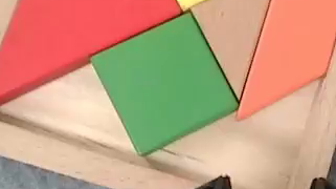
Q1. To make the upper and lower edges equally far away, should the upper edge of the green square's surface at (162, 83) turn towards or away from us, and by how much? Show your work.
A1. Normal (right, down, forward): x=-0.08, y=-0.15, z=-0.99
Result: turn it 10° towards us

